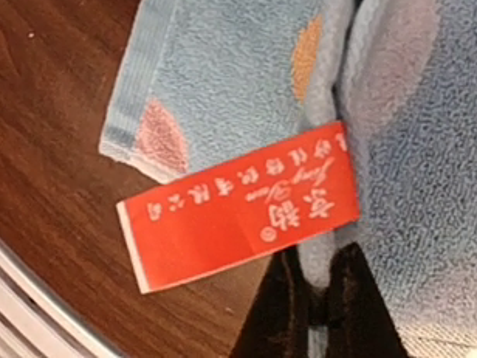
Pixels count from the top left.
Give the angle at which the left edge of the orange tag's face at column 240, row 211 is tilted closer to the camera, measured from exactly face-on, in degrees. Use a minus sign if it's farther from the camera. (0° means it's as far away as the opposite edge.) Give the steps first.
Normal (right, down, forward): (-0.10, 0.07, -0.99)
Result: -6
